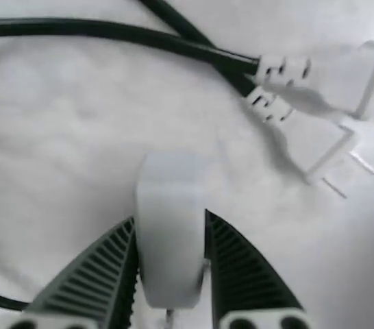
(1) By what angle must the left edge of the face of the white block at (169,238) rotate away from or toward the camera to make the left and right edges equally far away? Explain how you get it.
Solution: Normal (right, down, forward): (0.01, 0.39, -0.92)
Result: Turn it toward the camera by 3 degrees.
